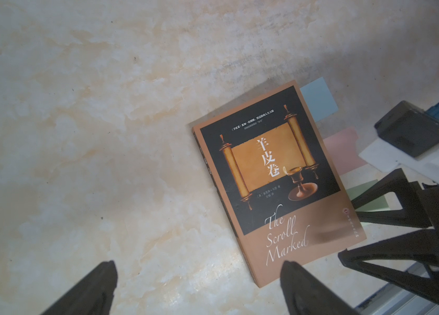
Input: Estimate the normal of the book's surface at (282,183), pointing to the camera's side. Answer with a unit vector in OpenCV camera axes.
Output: x=0.20, y=-0.02, z=-0.98
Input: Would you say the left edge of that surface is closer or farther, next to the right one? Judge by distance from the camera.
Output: closer
